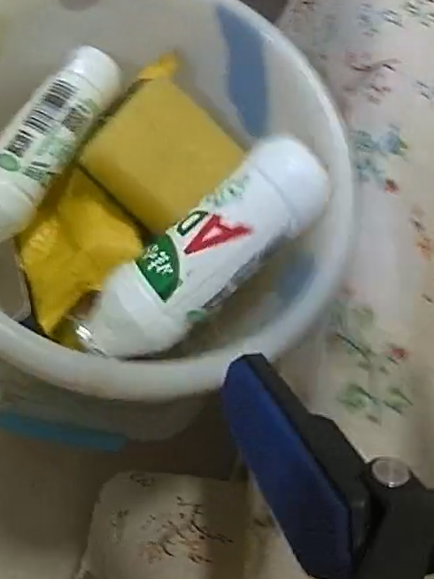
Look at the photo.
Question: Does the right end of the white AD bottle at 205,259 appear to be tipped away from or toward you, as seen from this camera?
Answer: away

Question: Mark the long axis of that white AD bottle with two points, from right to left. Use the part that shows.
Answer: 314,154 and 89,358

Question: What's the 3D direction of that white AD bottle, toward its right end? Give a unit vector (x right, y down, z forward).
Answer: x=0.74, y=-0.66, z=0.13

